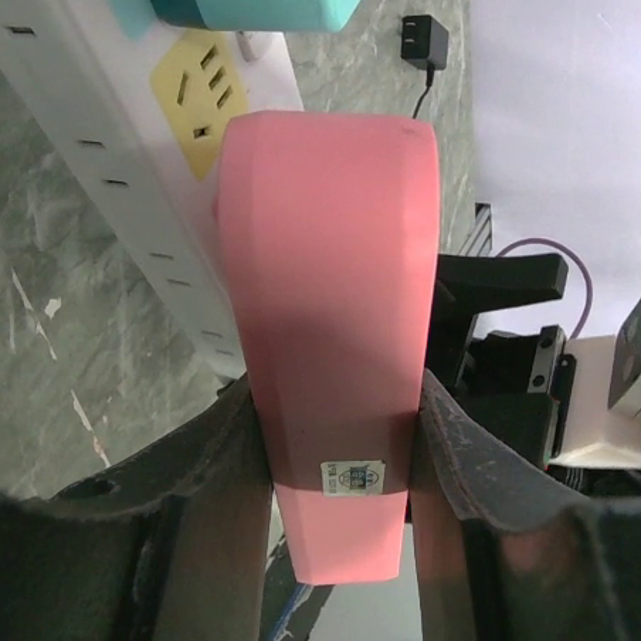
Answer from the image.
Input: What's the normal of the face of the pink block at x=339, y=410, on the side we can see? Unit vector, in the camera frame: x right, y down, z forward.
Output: (-0.06, 0.73, -0.68)
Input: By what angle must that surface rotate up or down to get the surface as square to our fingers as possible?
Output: Turn it 5° down
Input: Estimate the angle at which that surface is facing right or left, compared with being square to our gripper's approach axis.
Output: 1° right
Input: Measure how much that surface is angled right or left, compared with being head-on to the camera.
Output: 3° left
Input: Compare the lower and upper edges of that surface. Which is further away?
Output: Lower
